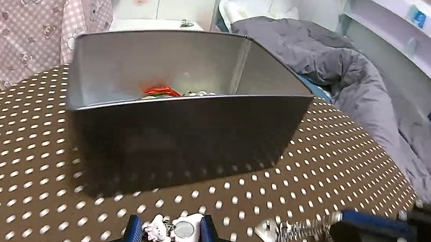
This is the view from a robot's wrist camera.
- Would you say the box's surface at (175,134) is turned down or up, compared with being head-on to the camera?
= Down
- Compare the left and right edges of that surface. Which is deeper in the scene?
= Right
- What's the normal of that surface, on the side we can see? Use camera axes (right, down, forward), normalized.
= x=0.39, y=0.65, z=-0.65
